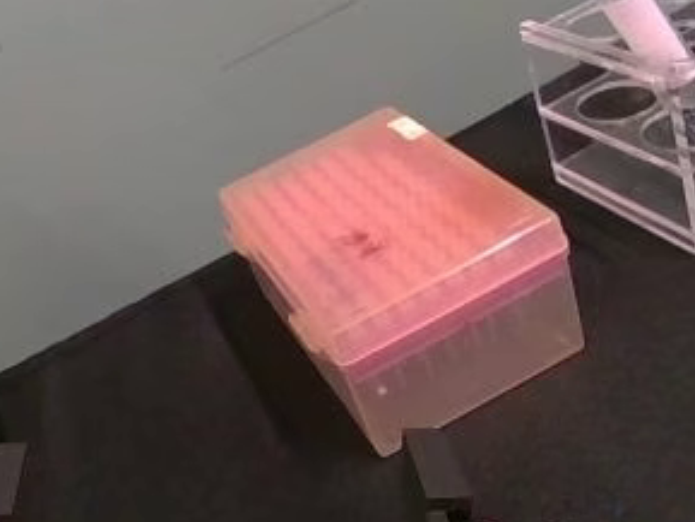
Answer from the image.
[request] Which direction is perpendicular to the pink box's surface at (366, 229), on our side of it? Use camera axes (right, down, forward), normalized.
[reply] (-0.28, -0.77, -0.58)
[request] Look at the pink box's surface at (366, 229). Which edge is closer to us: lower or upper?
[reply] the lower edge
